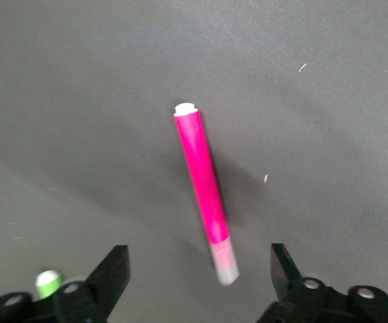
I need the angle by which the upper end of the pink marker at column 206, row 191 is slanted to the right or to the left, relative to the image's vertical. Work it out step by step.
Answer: Ends: upper column 184, row 102; lower column 230, row 284
Result: 14 degrees left.
